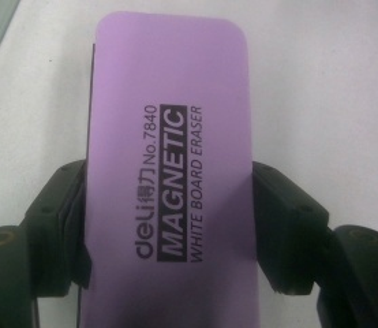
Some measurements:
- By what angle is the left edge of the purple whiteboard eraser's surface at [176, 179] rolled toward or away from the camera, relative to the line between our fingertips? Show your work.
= Normal (right, down, forward): (0.26, -0.16, -0.95)
Line between the fingertips: (0.98, 0.00, 0.18)
Result: toward the camera by 5°
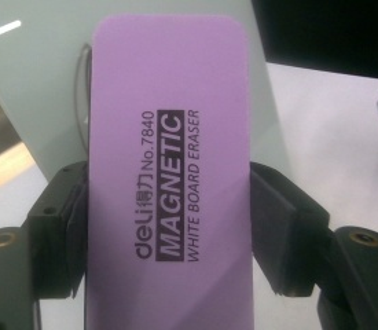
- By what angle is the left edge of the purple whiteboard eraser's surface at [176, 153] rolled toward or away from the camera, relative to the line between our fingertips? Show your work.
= Normal (right, down, forward): (0.20, -0.02, -0.98)
Line between the fingertips: (0.98, 0.00, 0.17)
Result: toward the camera by 1°
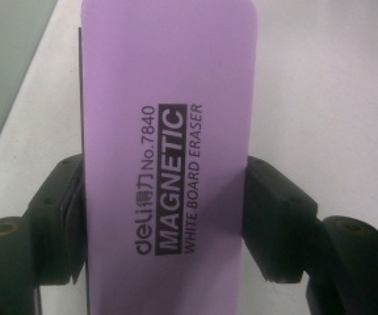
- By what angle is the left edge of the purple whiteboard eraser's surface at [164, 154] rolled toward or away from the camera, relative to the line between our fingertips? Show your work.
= Normal (right, down, forward): (0.33, 0.11, -0.94)
Line between the fingertips: (0.98, 0.00, 0.19)
Result: toward the camera by 8°
